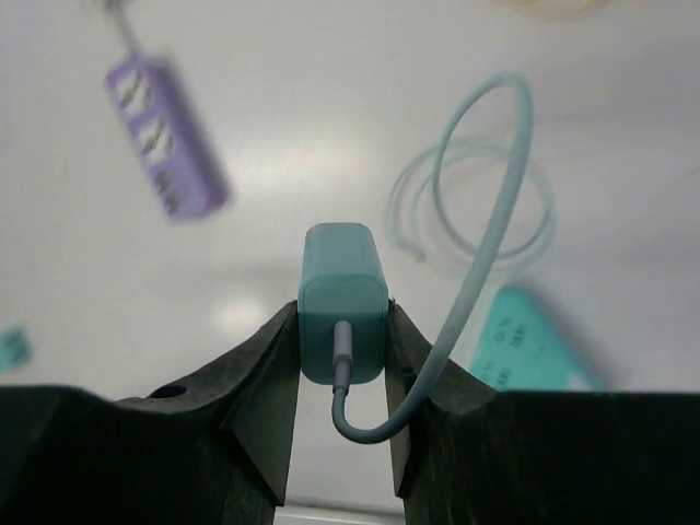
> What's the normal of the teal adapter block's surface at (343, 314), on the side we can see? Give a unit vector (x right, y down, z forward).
(0.04, 0.28, -0.96)
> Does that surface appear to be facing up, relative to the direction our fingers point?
yes
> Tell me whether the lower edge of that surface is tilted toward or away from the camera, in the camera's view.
away from the camera
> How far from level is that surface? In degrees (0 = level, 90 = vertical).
17 degrees
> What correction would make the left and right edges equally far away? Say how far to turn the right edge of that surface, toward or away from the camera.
turn it toward the camera by 2 degrees
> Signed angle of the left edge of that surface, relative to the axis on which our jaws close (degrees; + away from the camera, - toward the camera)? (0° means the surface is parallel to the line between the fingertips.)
-4
